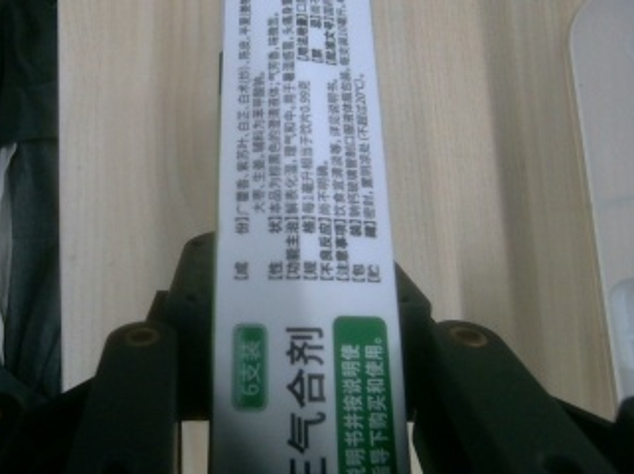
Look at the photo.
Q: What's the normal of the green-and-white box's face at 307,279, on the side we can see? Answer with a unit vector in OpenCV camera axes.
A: (0.22, -0.29, -0.93)
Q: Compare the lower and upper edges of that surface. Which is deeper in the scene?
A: Upper.
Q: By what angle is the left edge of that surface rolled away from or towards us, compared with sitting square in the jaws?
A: 2° towards.
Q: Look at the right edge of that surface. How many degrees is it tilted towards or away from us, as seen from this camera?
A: 12° away.
